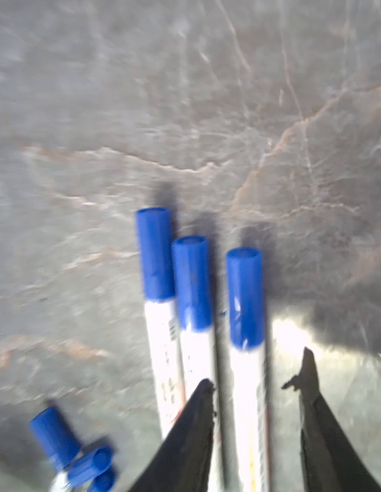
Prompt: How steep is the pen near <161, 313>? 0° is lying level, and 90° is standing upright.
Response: 2 degrees

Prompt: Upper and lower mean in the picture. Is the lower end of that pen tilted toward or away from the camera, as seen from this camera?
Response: away

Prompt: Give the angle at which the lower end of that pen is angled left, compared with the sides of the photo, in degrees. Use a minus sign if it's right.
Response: -6

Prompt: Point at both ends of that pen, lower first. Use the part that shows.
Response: <173, 434> and <151, 208>

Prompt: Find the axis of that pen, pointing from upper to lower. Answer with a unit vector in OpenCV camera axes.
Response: x=0.07, y=0.96, z=0.26

